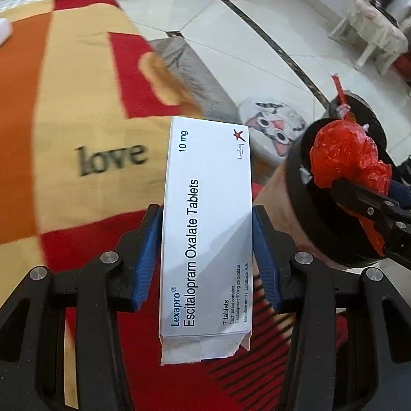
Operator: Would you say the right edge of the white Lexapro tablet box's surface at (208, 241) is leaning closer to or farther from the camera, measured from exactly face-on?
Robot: Farther.
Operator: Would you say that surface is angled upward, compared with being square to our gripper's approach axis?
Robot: Yes.
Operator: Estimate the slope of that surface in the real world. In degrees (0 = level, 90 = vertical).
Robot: 11 degrees.
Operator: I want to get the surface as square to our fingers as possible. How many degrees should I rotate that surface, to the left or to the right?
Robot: Turn it 15 degrees left.
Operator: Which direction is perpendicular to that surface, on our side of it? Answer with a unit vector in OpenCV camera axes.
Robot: x=0.22, y=-0.19, z=-0.96
